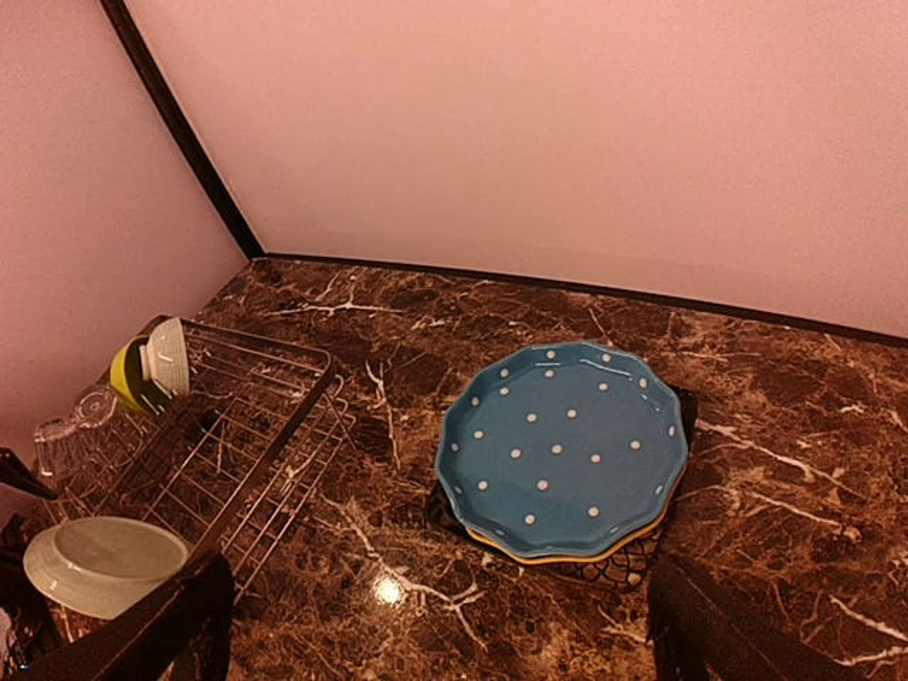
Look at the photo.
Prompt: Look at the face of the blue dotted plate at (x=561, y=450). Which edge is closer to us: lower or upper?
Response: lower

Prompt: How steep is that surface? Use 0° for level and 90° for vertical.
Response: 2°

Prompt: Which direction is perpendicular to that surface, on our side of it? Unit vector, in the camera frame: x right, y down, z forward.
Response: [-0.27, -0.68, -0.69]

